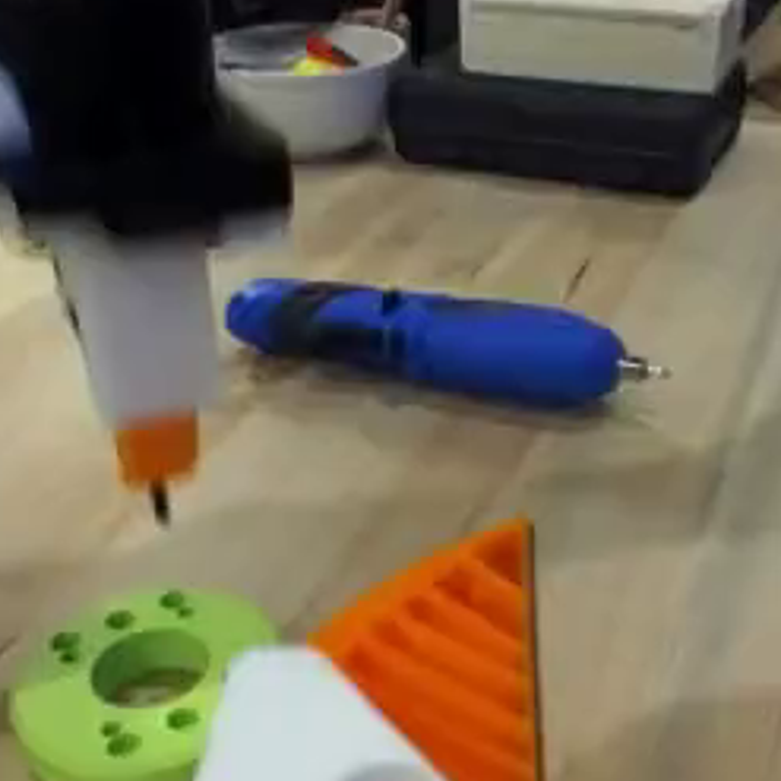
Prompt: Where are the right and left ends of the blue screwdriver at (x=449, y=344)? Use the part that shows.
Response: (x=664, y=380) and (x=227, y=307)

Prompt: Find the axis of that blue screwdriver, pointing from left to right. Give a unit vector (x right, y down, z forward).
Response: [0.88, 0.16, -0.44]

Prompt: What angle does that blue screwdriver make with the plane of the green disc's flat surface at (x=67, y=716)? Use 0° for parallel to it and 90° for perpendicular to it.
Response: 1 deg

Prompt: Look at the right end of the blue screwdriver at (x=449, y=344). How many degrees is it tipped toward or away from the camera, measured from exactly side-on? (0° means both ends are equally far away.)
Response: toward the camera by 24 deg

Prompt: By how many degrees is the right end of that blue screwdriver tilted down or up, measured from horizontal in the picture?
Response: down by 10 deg

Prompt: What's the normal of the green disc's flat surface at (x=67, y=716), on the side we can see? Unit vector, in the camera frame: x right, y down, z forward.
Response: [-0.07, -0.86, -0.50]

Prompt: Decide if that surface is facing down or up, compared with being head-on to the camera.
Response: up

